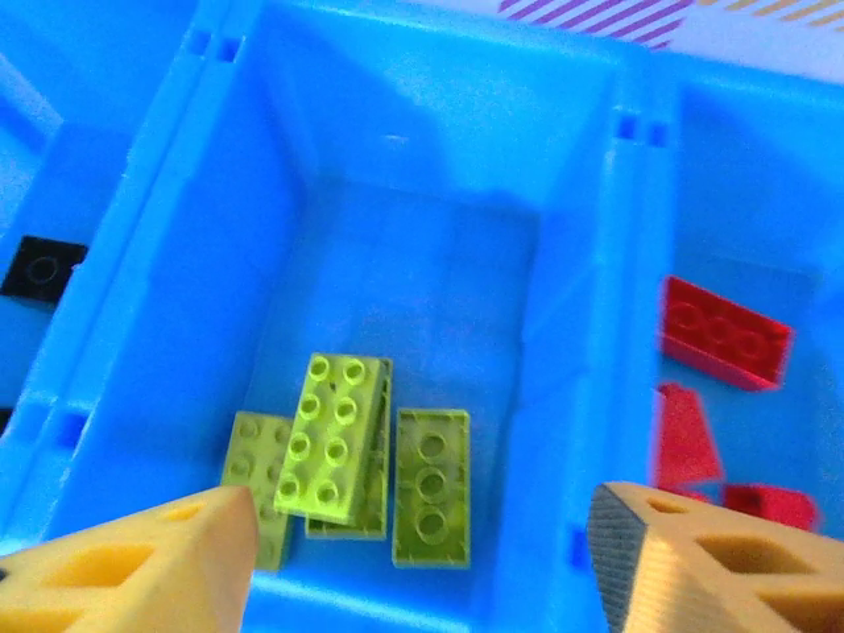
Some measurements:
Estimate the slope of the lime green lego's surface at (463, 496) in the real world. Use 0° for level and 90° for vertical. 2°
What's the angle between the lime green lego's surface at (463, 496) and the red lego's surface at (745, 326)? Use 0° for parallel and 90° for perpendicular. 7°
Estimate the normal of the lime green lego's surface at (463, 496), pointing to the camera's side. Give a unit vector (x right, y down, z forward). [0.05, -0.34, -0.94]
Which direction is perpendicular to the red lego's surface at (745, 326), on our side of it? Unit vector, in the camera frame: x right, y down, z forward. [0.03, -0.22, -0.98]
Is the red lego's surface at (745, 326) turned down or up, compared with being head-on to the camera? Up
